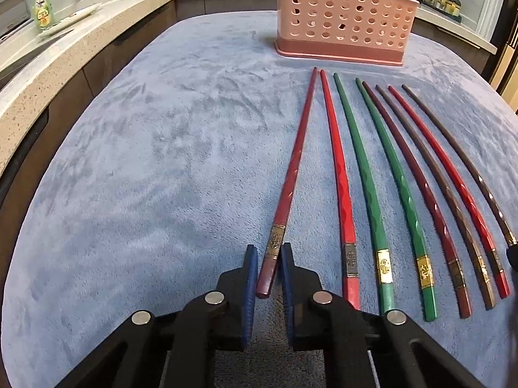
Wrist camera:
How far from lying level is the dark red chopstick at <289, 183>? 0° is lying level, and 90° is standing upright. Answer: 0 degrees.
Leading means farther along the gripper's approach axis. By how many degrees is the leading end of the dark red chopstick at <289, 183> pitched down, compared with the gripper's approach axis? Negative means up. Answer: -39
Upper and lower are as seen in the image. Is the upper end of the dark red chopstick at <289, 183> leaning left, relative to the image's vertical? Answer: No.
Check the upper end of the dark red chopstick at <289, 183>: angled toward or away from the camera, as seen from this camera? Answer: Away.
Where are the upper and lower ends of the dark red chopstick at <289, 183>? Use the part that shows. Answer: <315, 67> and <260, 297>
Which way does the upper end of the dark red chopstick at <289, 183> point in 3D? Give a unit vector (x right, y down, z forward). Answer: [0.26, -0.80, 0.54]
